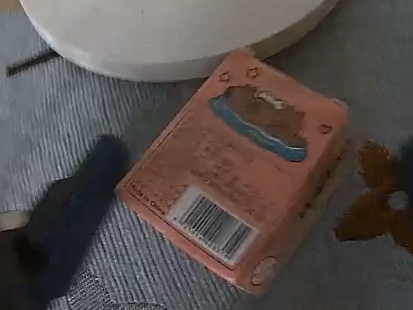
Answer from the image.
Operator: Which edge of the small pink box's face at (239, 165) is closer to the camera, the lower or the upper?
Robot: Lower.
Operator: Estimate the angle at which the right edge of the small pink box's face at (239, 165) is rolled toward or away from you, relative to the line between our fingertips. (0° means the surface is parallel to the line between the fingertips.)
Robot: 0 degrees.
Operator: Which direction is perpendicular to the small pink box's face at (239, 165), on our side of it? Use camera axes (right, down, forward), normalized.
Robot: (-0.11, -0.31, -0.94)
